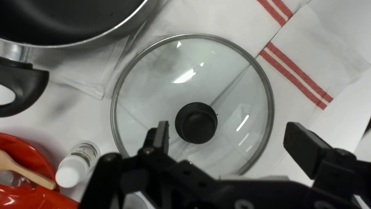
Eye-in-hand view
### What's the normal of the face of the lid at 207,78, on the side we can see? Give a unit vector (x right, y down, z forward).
(0.05, 0.20, -0.98)

